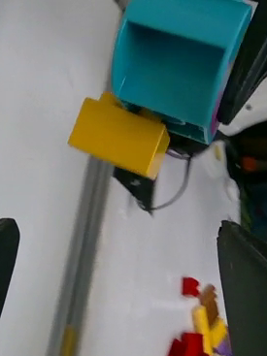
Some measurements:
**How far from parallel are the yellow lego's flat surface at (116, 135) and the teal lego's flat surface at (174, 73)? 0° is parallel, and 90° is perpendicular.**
21 degrees

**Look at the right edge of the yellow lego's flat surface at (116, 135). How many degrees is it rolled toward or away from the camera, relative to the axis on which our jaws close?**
10 degrees toward the camera

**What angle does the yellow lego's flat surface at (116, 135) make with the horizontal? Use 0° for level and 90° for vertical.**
70 degrees

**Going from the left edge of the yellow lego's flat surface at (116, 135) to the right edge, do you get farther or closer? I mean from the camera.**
closer

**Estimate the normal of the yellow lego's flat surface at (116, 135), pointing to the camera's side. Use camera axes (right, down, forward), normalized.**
(-0.17, 0.00, -0.99)

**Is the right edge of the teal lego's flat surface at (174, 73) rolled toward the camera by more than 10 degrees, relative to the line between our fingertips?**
yes

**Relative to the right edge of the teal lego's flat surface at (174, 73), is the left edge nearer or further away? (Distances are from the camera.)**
further away

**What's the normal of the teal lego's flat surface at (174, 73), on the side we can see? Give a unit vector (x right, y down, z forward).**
(-0.42, 0.24, -0.87)

